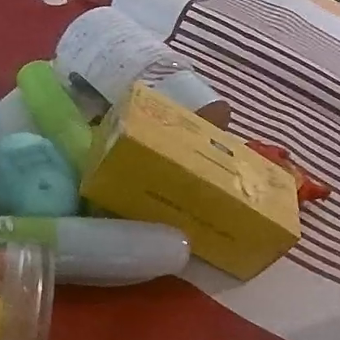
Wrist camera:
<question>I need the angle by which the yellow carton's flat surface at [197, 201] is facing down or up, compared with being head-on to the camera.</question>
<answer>down by 40°</answer>
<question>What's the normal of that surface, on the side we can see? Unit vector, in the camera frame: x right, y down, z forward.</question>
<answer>x=-0.06, y=0.60, z=-0.79</answer>
